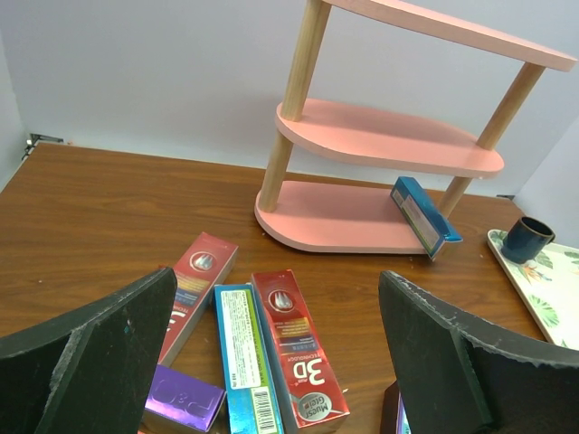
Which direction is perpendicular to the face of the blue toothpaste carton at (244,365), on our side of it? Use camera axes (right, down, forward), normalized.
[0.23, -0.76, -0.61]
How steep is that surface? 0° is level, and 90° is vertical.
1 degree.
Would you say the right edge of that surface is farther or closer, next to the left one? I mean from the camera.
Farther.
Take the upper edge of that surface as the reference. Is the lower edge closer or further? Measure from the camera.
Closer.
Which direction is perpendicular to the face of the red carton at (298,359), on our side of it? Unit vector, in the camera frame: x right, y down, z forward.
[0.23, -0.76, -0.61]
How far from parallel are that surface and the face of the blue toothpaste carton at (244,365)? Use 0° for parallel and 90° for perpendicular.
0 degrees.
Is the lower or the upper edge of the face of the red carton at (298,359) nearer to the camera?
The lower edge.
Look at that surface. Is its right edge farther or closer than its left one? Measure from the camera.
Farther.
